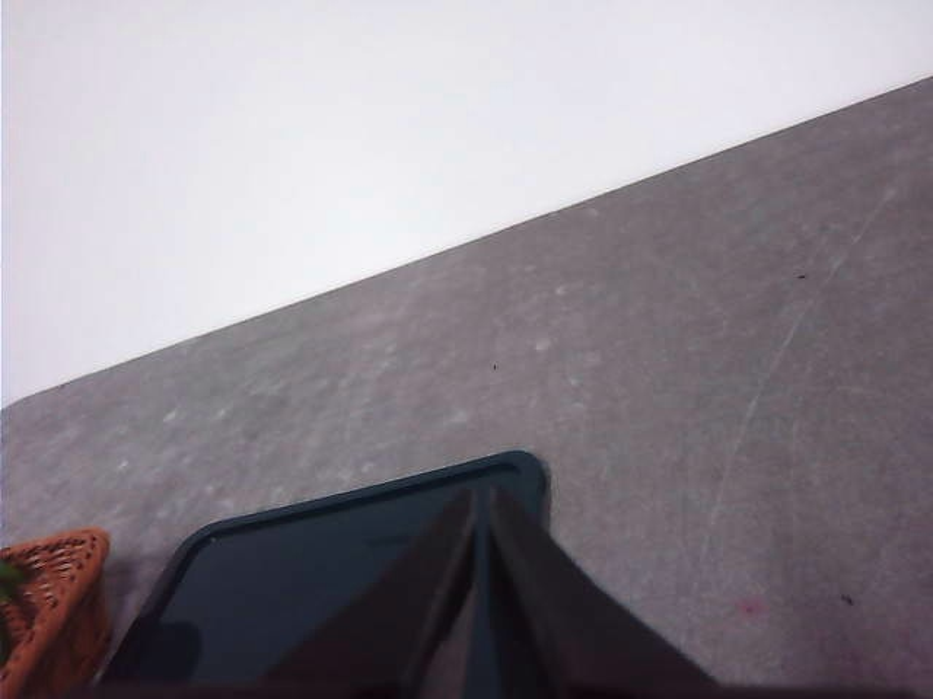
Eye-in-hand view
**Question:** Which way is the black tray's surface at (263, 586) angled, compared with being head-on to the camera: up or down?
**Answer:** Up.

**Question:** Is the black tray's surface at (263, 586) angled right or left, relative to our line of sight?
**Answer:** Left.

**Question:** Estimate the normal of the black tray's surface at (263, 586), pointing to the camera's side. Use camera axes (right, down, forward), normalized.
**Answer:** x=-0.40, y=-0.80, z=-0.46

